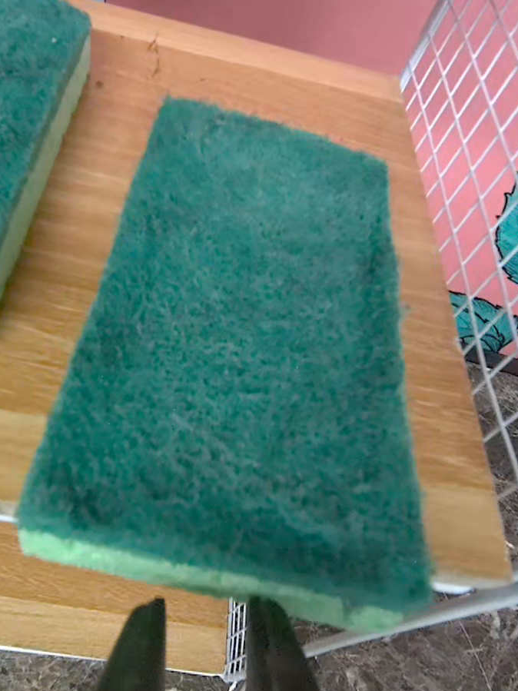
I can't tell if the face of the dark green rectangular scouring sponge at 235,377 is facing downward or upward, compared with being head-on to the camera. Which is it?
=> up
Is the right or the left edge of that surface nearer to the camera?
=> left
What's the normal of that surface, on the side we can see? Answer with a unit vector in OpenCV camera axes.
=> (0.27, -0.54, -0.80)
